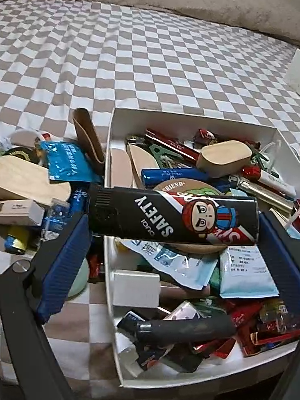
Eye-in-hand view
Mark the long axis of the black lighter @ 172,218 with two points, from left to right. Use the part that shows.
86,207 and 259,224
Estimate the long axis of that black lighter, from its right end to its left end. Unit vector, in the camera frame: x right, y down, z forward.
(-0.99, -0.11, 0.09)
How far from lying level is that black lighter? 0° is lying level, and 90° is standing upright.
10°.
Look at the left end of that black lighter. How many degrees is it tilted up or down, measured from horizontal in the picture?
Up by 6°.
